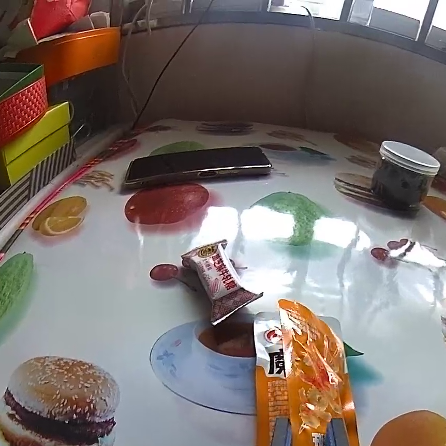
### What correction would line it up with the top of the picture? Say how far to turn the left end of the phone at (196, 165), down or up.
turn it up by 8°

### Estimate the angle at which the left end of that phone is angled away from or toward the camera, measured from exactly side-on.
toward by 5°

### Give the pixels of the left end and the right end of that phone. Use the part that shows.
(122, 179) and (271, 159)

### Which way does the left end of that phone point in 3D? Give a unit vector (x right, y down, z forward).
[-0.98, 0.12, -0.14]

